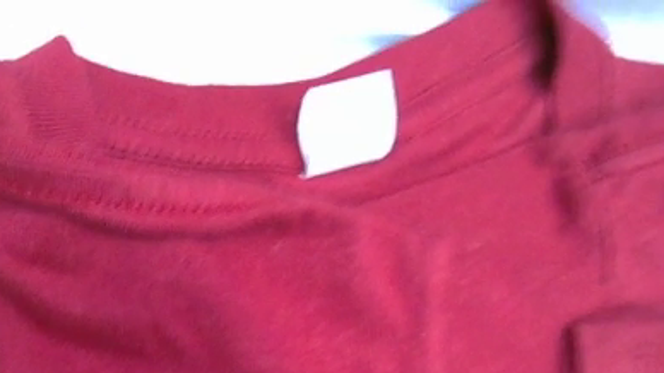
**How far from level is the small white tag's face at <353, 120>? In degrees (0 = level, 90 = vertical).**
5°.

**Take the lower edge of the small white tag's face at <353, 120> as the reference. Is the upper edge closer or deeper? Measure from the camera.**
Deeper.

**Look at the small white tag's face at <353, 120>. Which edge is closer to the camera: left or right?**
The left edge.

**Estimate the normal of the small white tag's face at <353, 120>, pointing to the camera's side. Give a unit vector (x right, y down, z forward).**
(0.49, -0.40, -0.77)

